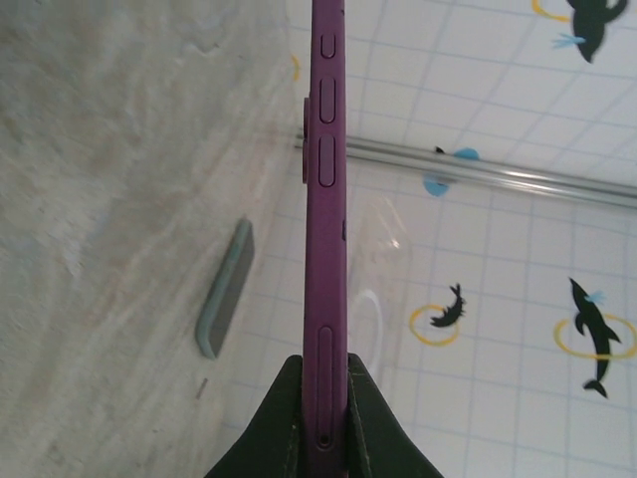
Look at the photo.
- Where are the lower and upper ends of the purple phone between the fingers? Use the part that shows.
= 325,476 and 326,0
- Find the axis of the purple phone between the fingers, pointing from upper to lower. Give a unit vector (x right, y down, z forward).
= x=-0.01, y=0.97, z=-0.25
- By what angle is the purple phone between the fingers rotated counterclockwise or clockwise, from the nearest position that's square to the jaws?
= 1 deg clockwise.
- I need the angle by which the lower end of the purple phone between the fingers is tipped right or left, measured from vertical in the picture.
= 0 deg.
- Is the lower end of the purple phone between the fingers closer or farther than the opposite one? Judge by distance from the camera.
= Closer.
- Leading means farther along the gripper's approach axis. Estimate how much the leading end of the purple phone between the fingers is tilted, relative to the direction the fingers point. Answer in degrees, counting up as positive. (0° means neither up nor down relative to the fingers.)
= 48
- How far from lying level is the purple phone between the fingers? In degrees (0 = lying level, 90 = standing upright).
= 12 deg.
